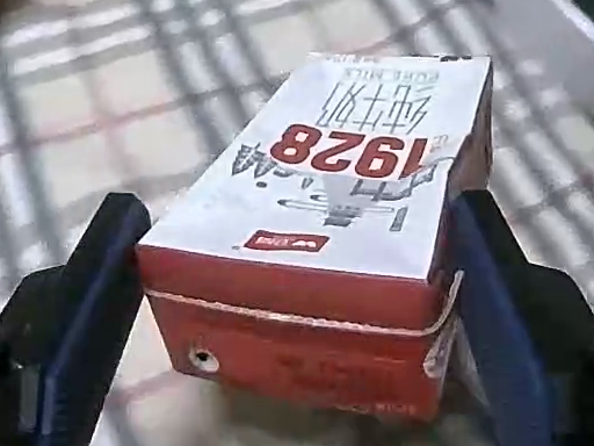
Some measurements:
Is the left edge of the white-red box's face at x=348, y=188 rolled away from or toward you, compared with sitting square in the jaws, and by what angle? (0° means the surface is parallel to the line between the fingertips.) 8° away from me
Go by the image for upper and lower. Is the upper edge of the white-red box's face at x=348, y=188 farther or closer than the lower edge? farther
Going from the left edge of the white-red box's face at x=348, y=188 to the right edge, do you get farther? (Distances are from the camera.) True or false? false
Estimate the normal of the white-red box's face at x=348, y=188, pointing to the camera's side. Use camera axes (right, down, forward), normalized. (-0.12, -0.83, -0.55)
